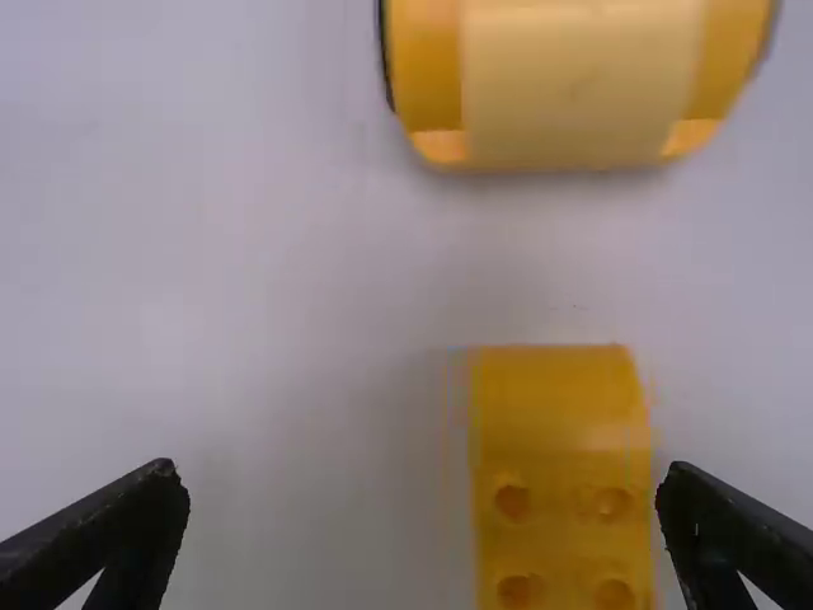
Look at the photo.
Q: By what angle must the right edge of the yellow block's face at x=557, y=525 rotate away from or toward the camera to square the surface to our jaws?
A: turn it 7° away from the camera
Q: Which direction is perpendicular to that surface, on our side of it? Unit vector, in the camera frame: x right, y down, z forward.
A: x=-0.15, y=0.04, z=-0.99
